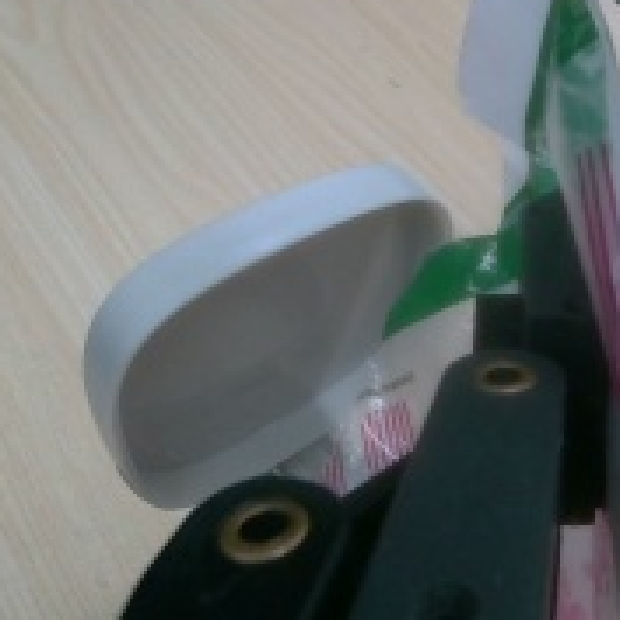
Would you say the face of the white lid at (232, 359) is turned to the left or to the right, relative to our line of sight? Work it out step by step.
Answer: Normal (right, down, forward): (0.60, 0.69, -0.40)
Result: To the right.
